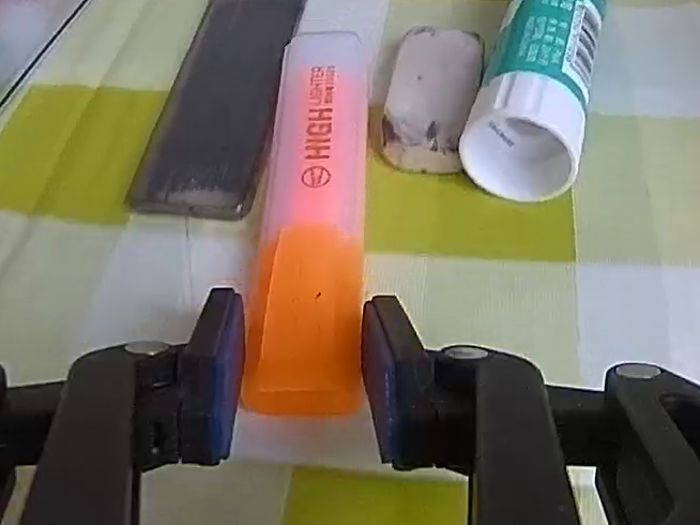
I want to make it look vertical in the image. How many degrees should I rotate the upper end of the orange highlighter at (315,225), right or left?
turn it left by 5 deg
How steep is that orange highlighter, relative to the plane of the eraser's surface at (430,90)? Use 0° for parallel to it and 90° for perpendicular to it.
15 deg
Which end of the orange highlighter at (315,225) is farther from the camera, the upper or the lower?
upper
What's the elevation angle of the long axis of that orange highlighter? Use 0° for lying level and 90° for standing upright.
14 deg
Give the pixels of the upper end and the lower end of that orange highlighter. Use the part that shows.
(330,30) and (298,419)
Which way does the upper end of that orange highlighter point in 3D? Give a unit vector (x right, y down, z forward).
x=0.01, y=-0.61, z=0.79
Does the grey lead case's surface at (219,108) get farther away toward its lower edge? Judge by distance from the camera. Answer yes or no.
no
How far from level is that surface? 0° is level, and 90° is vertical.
1 deg
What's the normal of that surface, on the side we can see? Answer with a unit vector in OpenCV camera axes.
x=-0.07, y=-0.60, z=-0.80
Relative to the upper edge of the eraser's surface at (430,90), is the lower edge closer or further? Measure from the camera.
closer
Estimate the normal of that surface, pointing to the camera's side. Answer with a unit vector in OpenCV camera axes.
x=-0.05, y=-0.61, z=-0.79
